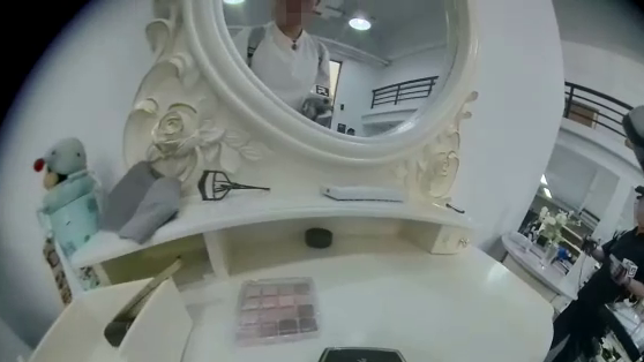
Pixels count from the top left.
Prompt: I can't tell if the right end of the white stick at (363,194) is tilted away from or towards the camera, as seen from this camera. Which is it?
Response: away from the camera

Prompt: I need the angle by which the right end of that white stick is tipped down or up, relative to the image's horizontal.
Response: 2° down

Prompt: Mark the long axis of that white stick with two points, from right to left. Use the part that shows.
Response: (404,196) and (321,193)

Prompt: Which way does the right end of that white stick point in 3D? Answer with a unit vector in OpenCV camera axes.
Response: (0.85, 0.02, 0.52)

